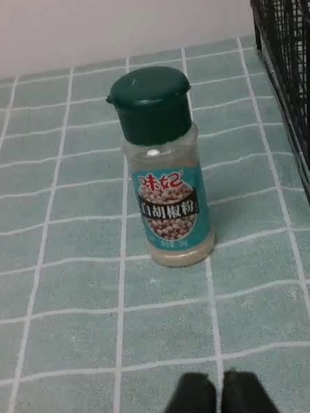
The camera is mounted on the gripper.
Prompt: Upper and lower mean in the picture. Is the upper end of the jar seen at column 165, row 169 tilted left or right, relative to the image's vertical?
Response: Left.

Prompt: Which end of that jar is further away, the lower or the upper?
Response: Lower.

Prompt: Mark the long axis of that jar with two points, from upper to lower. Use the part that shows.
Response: column 146, row 67 and column 184, row 266

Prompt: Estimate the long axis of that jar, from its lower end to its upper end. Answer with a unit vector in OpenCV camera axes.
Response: (-0.17, -0.79, -0.59)

